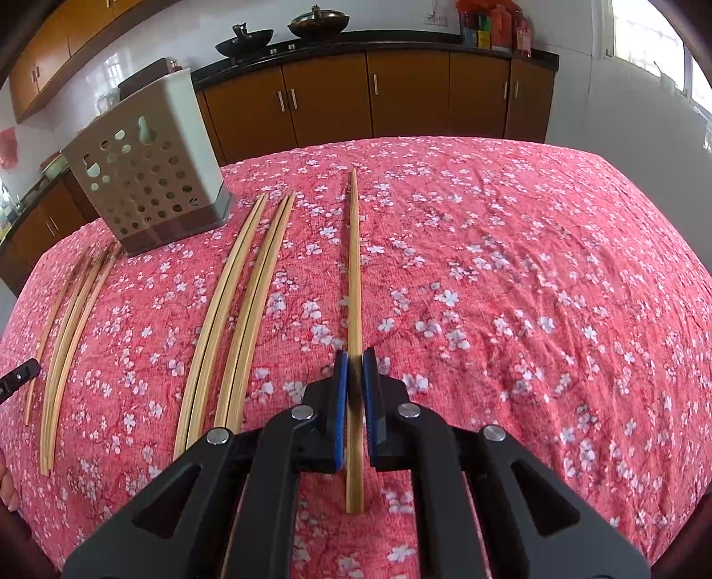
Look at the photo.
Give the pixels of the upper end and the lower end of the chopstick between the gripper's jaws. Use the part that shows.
(355, 168) and (354, 513)
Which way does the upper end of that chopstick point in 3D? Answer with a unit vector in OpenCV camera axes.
x=0.00, y=-0.77, z=0.64
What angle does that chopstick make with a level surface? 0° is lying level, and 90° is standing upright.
0°
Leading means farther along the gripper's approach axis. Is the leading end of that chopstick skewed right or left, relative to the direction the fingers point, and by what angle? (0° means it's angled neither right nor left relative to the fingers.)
0°
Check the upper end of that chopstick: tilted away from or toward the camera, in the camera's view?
away from the camera
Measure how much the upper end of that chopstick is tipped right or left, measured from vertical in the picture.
0°
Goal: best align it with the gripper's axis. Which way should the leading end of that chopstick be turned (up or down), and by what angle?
turn it 35° down
